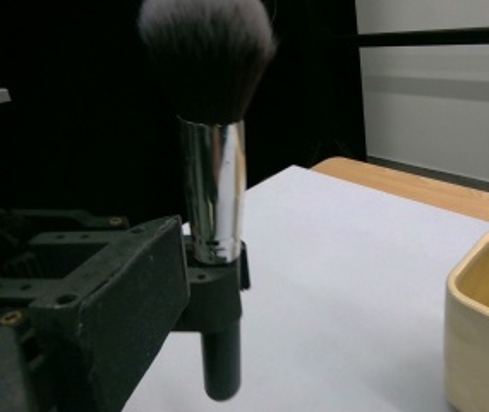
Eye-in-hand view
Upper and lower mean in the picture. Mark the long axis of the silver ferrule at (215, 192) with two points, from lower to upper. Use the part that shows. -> (218, 264) and (212, 119)
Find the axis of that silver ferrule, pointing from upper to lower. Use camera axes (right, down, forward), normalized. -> [0.00, 0.88, 0.48]
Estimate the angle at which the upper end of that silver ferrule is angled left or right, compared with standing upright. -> right by 14°
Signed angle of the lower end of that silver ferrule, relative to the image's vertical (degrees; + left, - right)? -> -2
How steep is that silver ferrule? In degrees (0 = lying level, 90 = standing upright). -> 75°
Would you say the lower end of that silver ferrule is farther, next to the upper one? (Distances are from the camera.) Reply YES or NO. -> YES
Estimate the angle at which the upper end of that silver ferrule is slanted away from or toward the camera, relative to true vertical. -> toward by 4°
